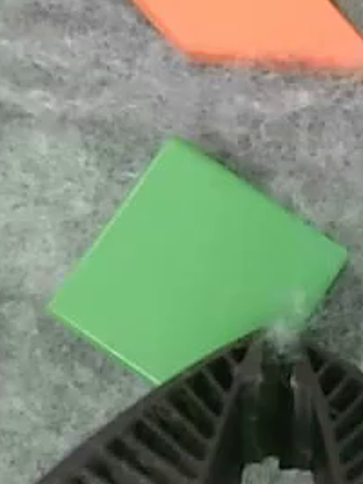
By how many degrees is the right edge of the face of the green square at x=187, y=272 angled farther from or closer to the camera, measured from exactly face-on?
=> closer by 4 degrees
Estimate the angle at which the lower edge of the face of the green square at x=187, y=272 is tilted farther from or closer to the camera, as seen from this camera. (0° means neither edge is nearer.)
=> closer by 5 degrees
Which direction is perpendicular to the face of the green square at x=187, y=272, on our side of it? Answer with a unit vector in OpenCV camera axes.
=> x=-0.08, y=-0.13, z=-0.99
